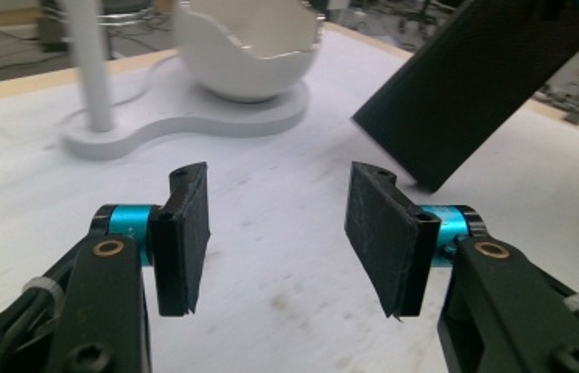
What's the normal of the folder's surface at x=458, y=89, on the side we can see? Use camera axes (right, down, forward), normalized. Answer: [-0.14, 0.32, -0.94]
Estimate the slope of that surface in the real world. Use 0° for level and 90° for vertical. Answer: 71°
